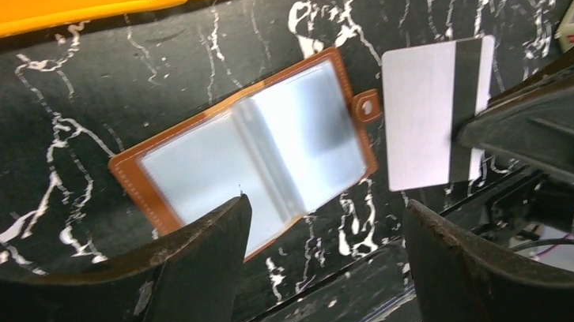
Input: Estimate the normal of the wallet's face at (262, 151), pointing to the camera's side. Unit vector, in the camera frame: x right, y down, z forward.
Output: x=0.41, y=0.23, z=-0.88
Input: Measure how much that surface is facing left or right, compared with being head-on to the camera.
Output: right by 21 degrees
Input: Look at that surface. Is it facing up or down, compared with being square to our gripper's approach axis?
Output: up
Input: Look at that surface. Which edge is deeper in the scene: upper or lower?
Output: the lower edge
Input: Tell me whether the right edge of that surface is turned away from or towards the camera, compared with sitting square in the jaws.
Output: away from the camera
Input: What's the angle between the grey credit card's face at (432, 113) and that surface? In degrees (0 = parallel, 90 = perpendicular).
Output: 32 degrees
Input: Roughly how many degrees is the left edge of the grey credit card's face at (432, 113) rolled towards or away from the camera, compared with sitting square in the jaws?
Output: towards the camera by 2 degrees
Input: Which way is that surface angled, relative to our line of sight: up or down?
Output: down
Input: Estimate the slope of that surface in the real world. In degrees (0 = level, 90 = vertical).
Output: 33 degrees
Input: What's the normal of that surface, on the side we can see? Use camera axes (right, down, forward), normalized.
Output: x=-0.07, y=0.52, z=-0.85
